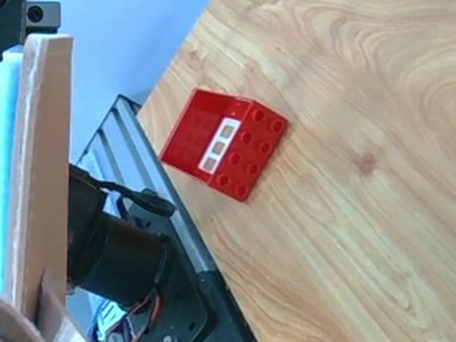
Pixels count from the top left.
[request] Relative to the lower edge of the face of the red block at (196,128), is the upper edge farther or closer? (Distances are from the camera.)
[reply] farther
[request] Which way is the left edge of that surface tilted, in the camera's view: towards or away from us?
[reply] away
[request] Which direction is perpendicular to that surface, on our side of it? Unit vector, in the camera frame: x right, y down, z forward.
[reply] (-0.76, -0.43, -0.49)
